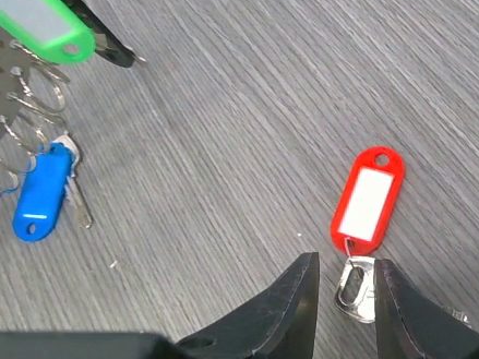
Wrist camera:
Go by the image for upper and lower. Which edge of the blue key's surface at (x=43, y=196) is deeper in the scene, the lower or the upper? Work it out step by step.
Normal (right, down, forward): [-0.35, -0.32, -0.88]
Result: The upper edge.
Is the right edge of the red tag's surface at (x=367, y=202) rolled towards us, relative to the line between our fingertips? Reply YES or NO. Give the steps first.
Normal (right, down, forward): [-0.38, -0.40, -0.84]
Line between the fingertips: [0.97, 0.00, -0.25]
Result: YES
